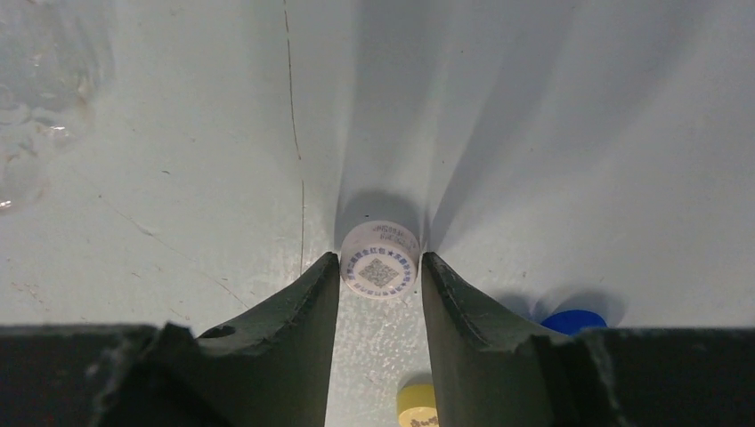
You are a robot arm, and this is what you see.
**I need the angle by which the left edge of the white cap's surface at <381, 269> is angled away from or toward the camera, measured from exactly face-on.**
Away from the camera by 8 deg.

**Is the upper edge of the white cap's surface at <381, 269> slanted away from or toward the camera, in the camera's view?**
Toward the camera.

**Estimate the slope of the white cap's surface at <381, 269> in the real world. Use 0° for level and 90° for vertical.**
8 deg.

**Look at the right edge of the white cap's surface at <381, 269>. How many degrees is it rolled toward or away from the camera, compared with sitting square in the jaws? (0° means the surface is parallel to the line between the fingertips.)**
Toward the camera by 7 deg.

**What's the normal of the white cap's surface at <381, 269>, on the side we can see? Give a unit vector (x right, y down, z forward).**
[-0.13, 0.44, -0.89]

